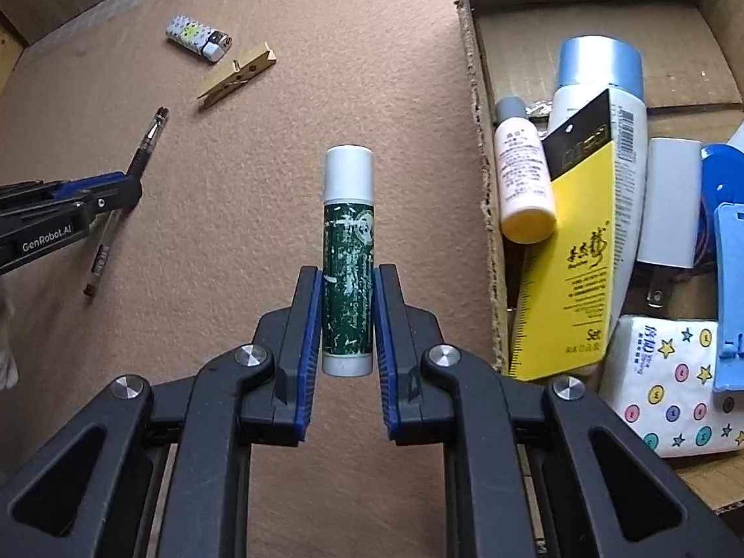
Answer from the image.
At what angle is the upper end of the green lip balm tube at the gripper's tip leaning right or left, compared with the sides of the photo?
right by 1 degree
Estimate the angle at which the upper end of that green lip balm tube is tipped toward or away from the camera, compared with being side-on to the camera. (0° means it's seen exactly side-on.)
0 degrees
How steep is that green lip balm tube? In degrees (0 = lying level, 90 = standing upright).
10 degrees
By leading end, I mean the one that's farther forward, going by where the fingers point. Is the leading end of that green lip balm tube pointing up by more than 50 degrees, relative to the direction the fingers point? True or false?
true
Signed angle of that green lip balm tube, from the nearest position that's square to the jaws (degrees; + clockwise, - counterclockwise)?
1
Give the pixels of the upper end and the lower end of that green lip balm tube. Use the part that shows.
(349,145) and (346,377)
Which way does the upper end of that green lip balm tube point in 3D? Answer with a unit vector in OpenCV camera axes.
(0.01, -1.00, -0.04)
